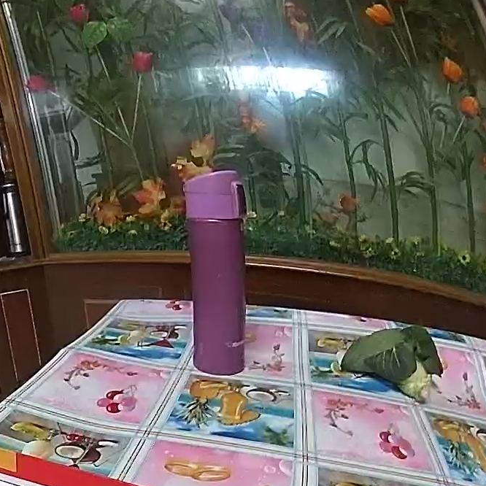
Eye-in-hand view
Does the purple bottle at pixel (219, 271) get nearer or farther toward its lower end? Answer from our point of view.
farther

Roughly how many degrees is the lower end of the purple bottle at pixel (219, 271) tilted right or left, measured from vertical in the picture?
1° right

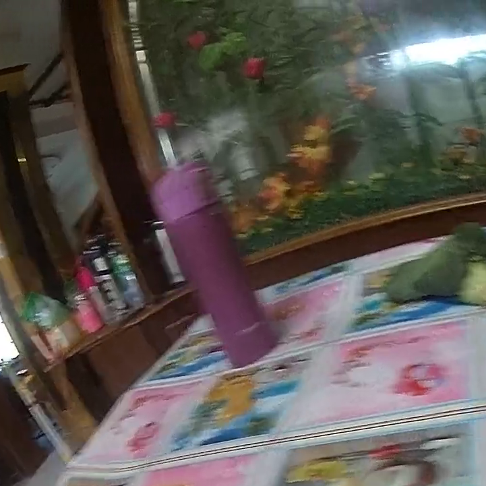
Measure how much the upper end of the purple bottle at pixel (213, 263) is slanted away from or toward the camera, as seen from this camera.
8° toward

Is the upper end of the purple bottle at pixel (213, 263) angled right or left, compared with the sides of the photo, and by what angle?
24° left

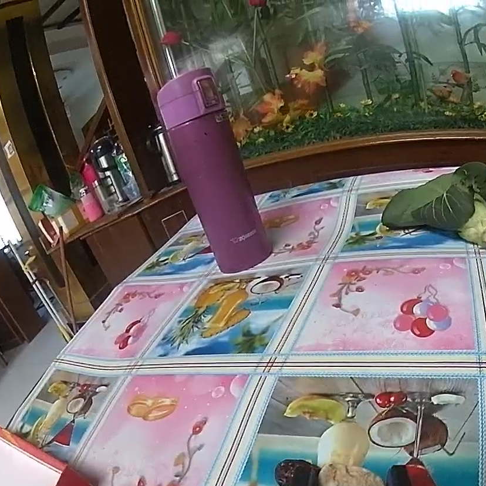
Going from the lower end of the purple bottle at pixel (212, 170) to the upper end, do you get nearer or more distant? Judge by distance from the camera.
nearer

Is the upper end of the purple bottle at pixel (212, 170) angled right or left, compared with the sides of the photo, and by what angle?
20° left

